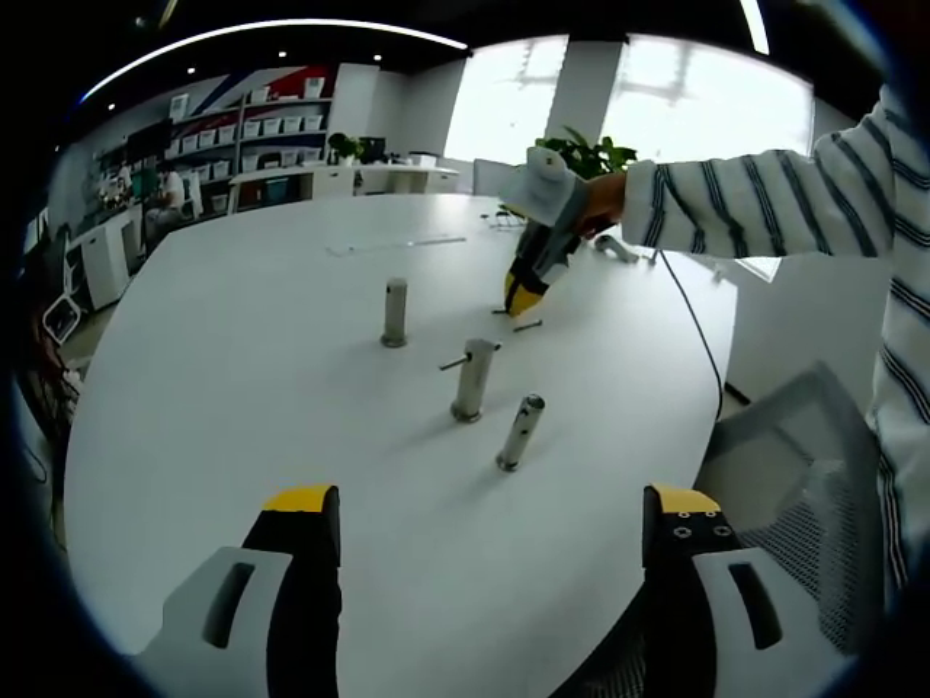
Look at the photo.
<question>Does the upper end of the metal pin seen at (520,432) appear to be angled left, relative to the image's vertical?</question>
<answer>nope</answer>
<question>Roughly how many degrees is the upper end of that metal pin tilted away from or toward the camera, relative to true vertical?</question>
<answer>0 degrees</answer>
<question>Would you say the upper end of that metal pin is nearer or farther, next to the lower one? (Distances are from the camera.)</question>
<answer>nearer</answer>
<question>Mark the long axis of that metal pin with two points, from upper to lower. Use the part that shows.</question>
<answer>(537,394) and (503,469)</answer>
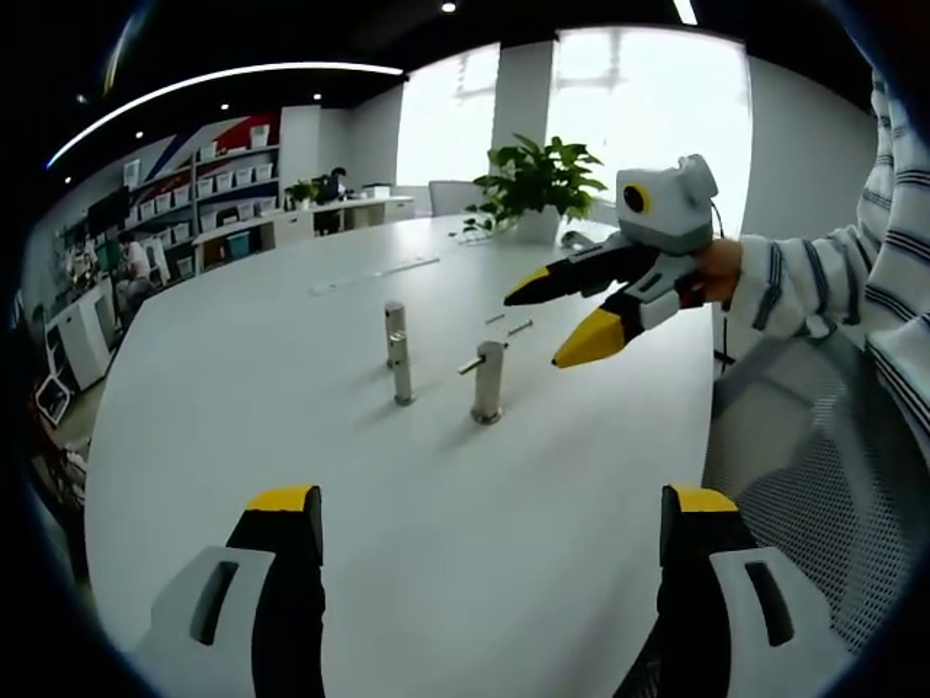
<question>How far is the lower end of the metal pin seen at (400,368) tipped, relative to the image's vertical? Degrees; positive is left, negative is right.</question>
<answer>-8</answer>
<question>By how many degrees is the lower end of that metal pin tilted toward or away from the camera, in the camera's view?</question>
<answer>34 degrees away from the camera</answer>
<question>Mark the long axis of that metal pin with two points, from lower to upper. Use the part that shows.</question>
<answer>(406,405) and (396,332)</answer>
